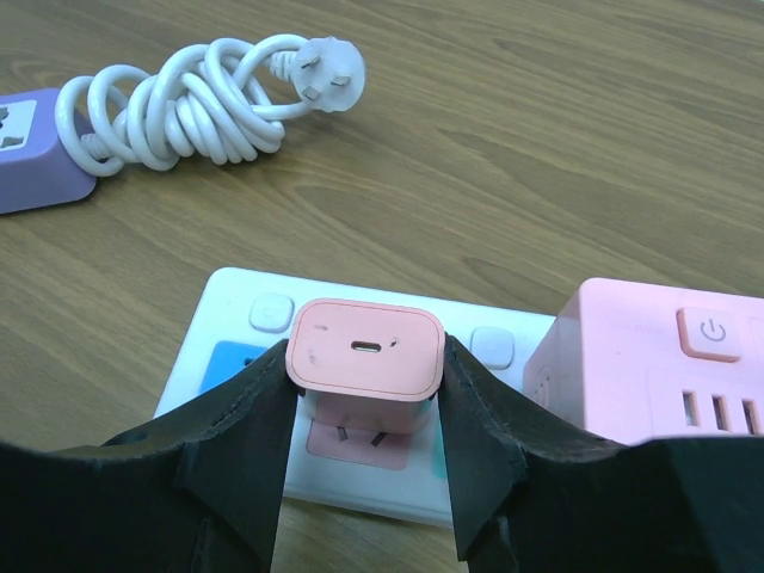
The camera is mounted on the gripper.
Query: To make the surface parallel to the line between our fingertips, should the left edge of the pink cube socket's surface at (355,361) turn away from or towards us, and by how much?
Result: turn it 4 degrees away from us
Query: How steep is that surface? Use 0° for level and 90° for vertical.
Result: 5 degrees
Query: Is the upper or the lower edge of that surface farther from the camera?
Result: the upper edge
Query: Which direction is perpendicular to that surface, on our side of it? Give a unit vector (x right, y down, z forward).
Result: x=0.06, y=-0.42, z=-0.91
